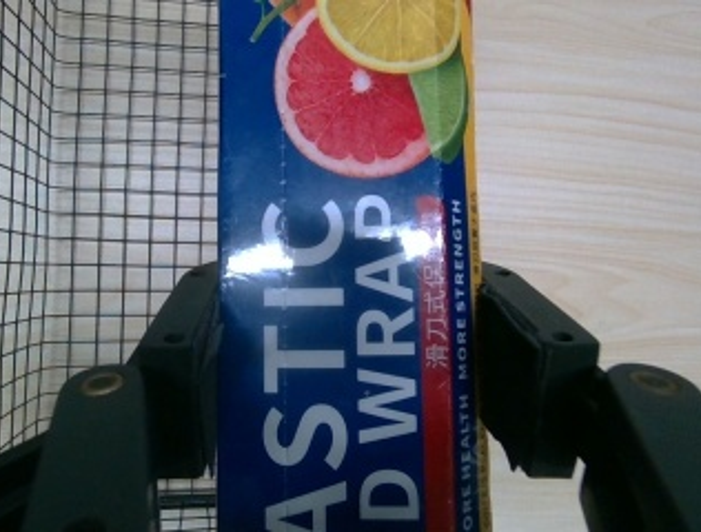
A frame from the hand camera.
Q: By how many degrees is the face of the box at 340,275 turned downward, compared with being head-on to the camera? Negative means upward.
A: -5
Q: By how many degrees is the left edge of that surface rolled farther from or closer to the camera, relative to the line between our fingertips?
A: 0 deg
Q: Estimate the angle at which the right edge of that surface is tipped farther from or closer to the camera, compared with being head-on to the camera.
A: 5 deg farther from the camera
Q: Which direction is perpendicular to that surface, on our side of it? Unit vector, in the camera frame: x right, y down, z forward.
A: x=0.10, y=-0.11, z=-0.99
